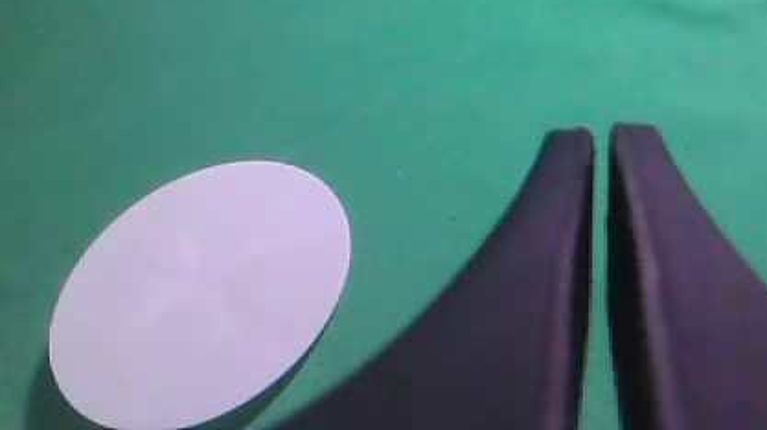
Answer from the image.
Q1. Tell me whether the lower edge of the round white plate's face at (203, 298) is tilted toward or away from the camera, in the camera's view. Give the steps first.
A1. Normal (right, down, forward): (-0.29, -0.55, -0.78)
Result: Toward

